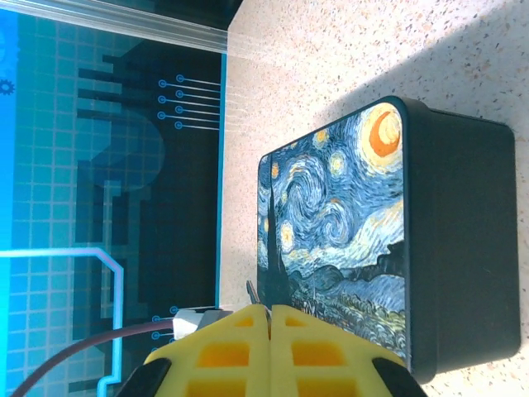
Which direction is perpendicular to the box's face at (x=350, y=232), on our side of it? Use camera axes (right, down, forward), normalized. (-0.93, -0.03, -0.38)
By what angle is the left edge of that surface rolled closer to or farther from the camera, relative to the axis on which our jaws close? farther from the camera by 67°
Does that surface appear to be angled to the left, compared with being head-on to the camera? yes
